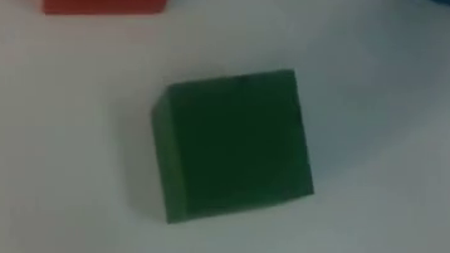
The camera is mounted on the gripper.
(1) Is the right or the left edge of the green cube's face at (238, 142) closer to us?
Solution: The left edge.
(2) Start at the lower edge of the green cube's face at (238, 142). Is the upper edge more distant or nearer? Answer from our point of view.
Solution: More distant.
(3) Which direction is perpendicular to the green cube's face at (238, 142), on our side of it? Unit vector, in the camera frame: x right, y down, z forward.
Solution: x=0.20, y=-0.20, z=-0.96
